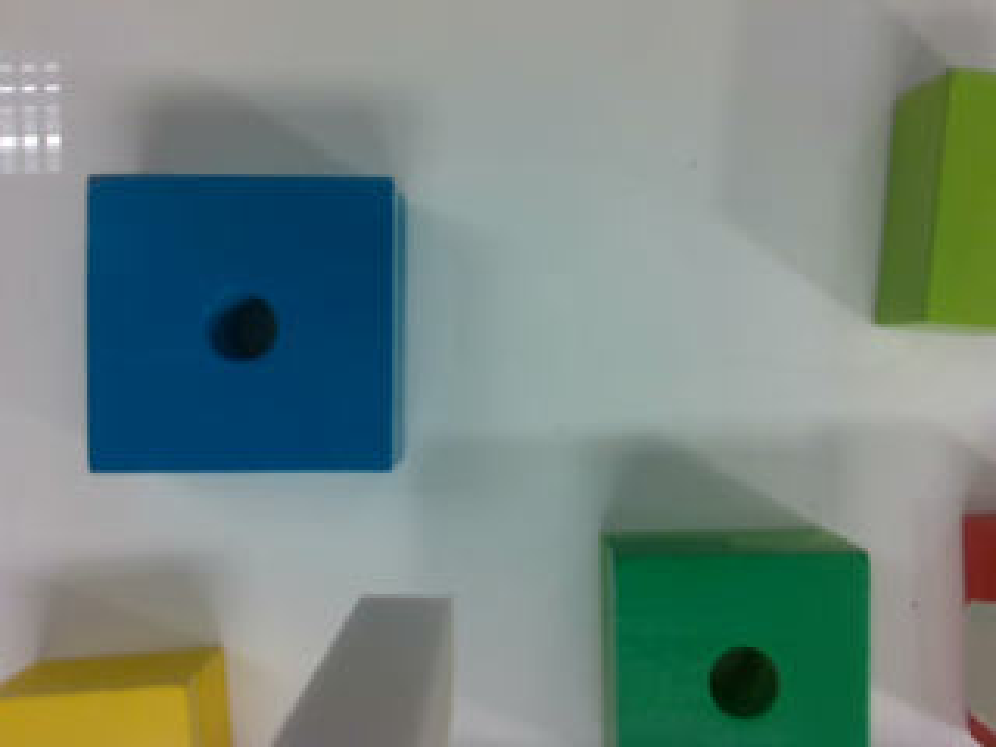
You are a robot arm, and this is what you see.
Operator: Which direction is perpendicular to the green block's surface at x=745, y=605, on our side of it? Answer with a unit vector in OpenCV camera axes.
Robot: x=0.00, y=0.06, z=-1.00
